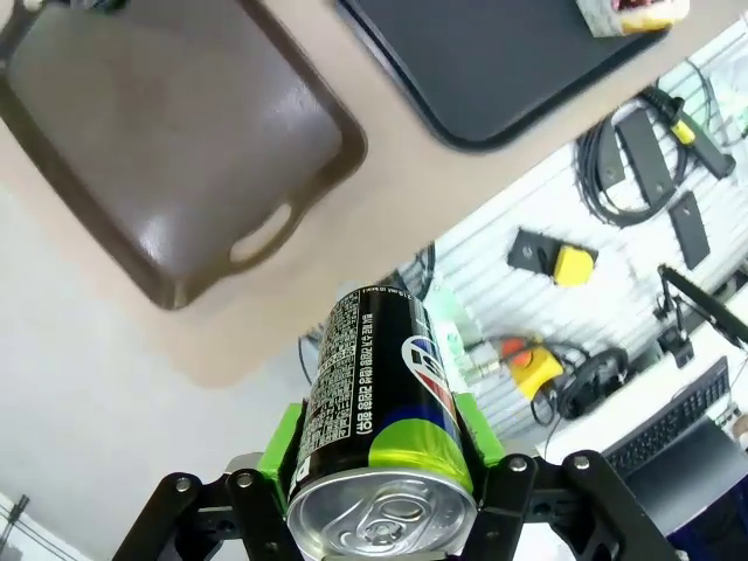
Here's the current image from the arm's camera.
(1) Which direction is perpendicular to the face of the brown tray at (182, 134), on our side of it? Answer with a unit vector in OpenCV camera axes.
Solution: x=0.07, y=0.45, z=-0.89
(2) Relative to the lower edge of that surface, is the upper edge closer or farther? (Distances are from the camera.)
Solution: Closer.
